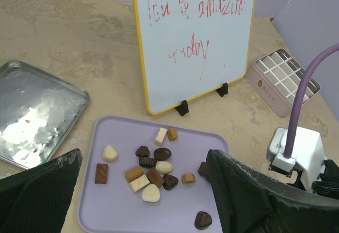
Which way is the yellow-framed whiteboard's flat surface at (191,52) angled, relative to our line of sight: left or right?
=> right
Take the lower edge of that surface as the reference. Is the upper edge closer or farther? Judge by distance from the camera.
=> closer
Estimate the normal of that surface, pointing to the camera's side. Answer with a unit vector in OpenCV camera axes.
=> (0.62, 0.36, -0.70)
